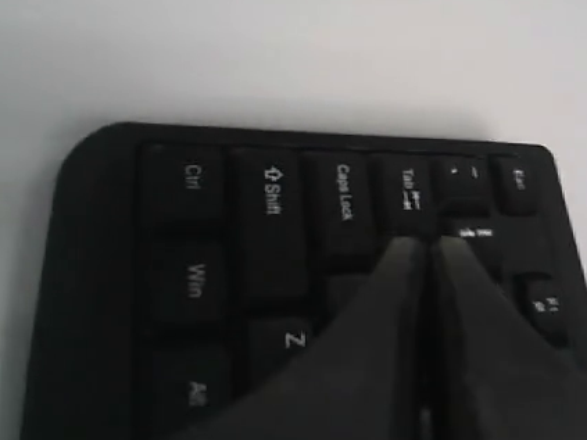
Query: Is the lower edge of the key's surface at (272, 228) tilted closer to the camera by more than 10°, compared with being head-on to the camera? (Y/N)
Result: Y
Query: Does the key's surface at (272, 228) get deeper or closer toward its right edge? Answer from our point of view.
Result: Deeper
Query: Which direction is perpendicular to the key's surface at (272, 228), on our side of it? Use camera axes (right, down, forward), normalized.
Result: [0.30, -0.33, -0.89]
